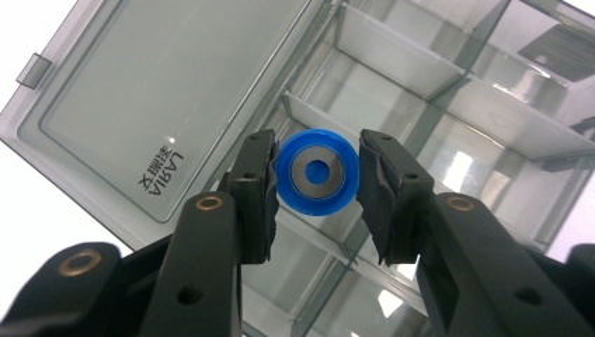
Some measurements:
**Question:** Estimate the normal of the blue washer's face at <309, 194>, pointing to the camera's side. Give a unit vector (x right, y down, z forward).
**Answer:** [-0.03, 0.05, -1.00]

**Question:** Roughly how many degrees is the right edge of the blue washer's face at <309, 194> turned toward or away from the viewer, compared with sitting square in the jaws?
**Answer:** Toward by 1 degree

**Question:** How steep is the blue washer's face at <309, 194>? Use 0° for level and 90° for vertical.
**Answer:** 7 degrees

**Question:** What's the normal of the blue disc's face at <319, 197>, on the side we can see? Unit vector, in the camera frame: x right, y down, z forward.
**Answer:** [-0.02, 0.05, -1.00]

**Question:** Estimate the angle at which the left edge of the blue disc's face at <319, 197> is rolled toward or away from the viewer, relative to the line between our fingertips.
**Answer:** Away by 1 degree

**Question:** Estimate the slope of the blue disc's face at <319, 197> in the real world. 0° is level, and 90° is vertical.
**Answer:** 7 degrees

